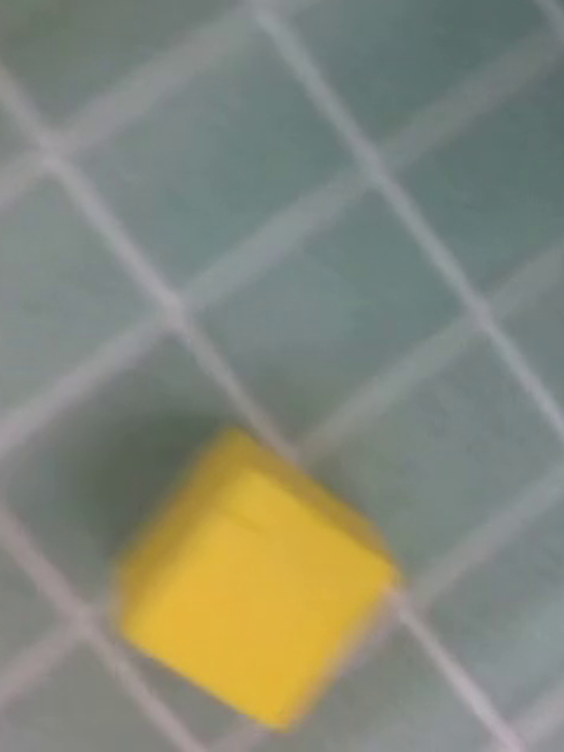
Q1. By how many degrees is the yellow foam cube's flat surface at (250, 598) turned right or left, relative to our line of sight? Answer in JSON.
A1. {"direction": "right", "degrees": 7}

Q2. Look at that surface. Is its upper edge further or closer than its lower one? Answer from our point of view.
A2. Closer

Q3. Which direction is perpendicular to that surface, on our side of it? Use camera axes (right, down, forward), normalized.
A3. (0.13, 0.16, -0.98)

